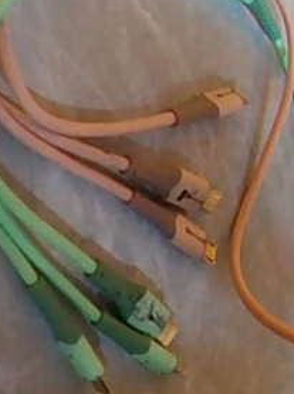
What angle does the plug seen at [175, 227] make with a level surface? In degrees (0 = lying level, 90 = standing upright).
3°
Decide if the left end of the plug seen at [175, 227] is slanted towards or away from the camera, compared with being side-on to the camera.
towards
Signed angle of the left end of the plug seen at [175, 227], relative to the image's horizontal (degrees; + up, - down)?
37
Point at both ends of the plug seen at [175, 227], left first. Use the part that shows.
[133, 195] and [217, 260]
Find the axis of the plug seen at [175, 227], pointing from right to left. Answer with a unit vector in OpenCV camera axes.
[-0.72, -0.47, -0.51]
